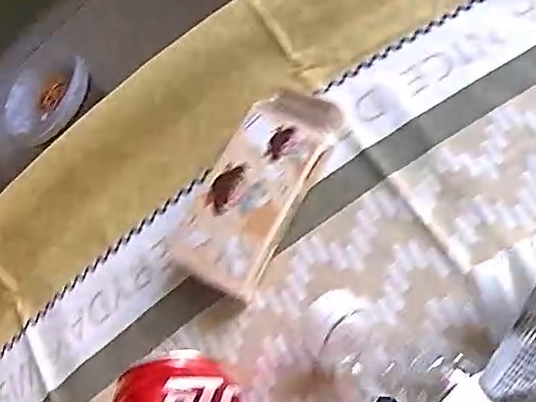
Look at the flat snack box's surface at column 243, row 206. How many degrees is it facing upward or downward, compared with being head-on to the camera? 25° up
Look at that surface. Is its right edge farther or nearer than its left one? Nearer
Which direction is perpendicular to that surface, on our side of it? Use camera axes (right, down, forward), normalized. (-0.38, -0.39, -0.84)
